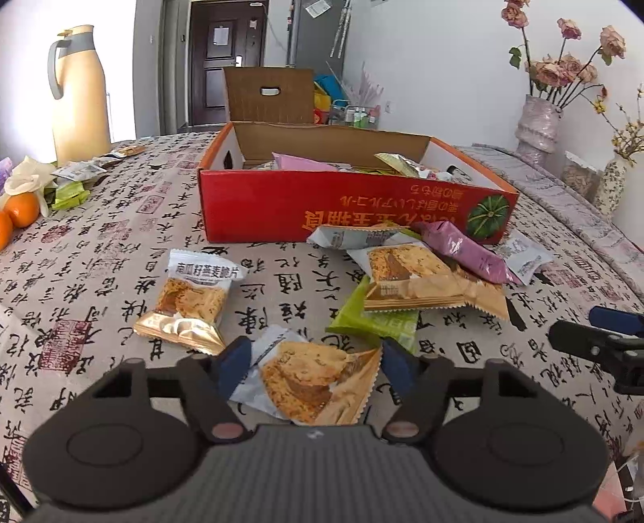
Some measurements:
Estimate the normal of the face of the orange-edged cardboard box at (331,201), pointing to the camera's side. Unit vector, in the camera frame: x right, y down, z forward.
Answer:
(0.16, 0.63, -0.76)
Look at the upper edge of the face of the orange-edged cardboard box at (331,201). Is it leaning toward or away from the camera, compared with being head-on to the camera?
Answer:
toward
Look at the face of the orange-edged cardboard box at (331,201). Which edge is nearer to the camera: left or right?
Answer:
left
